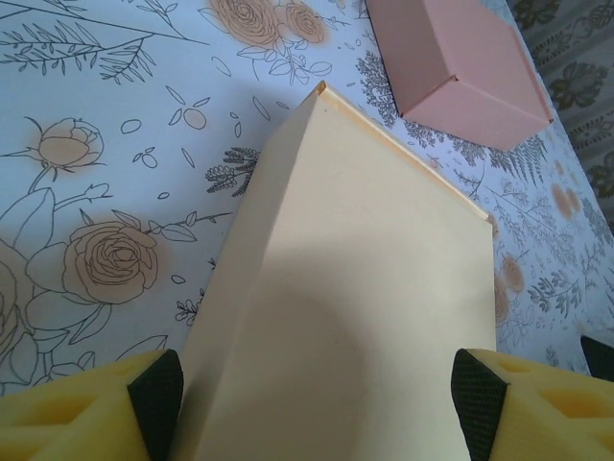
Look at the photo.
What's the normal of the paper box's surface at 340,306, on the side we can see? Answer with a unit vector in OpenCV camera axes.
[0.57, -0.28, -0.77]
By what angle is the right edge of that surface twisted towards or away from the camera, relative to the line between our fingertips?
away by 36 degrees
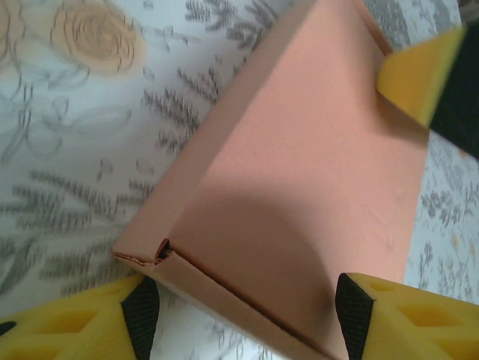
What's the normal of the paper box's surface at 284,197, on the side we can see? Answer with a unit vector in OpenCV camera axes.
[0.57, -0.12, -0.82]
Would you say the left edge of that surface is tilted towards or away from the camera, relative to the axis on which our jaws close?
towards
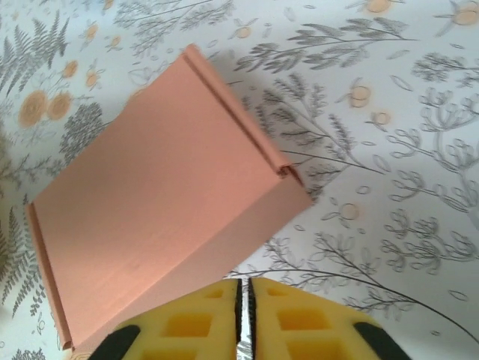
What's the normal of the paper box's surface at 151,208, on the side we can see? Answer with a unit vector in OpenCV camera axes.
[-0.38, -0.23, -0.89]
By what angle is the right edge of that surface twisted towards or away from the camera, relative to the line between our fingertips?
towards by 22 degrees
